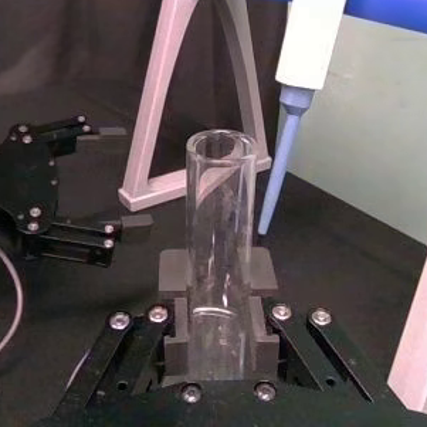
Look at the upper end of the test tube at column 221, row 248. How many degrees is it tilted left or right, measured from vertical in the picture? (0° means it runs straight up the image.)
right by 1°
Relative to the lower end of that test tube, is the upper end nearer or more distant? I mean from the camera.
nearer
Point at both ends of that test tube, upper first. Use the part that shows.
column 223, row 129 and column 220, row 380
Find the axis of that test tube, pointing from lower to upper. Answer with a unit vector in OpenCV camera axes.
x=0.01, y=-0.88, z=-0.48
